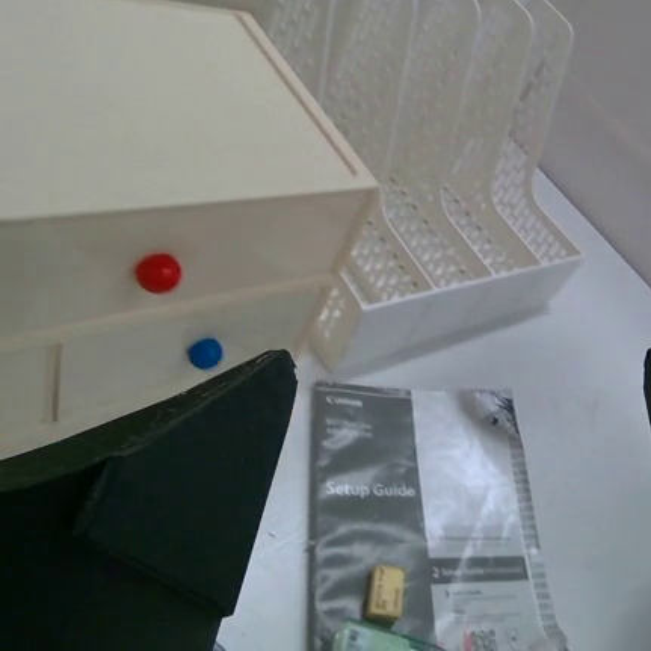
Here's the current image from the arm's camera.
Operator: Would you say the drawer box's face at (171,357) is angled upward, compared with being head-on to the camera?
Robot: No.
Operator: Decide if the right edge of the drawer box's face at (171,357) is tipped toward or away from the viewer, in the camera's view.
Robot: Away.
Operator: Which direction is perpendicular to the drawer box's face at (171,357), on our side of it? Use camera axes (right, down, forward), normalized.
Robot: [0.48, 0.76, -0.44]
